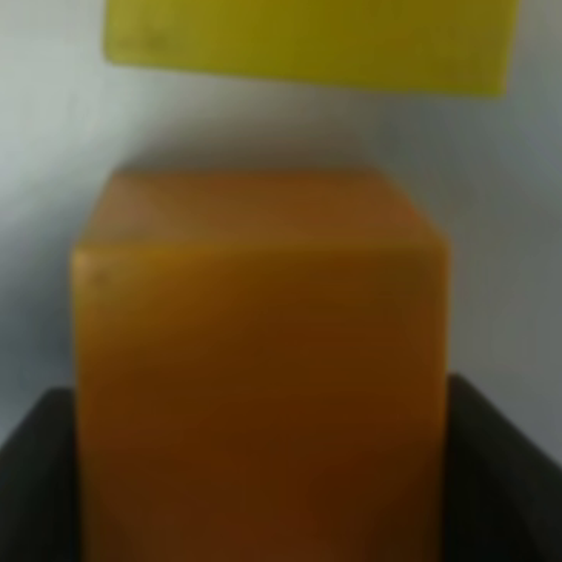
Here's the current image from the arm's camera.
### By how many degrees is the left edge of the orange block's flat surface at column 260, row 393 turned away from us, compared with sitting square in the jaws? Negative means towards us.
-3

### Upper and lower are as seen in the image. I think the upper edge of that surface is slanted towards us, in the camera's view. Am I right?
yes

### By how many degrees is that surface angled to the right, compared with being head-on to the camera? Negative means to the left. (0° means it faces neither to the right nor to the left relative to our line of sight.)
6

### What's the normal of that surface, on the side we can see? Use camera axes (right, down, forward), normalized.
x=0.13, y=0.26, z=-0.96

